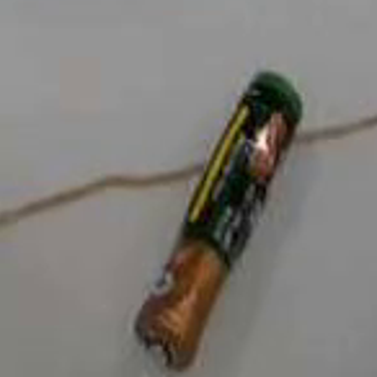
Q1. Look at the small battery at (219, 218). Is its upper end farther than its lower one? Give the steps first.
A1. Ends: upper (285, 79); lower (155, 354)
Axis, lower to upper (right, down, forward): [0.47, -0.72, 0.51]
Result: Yes

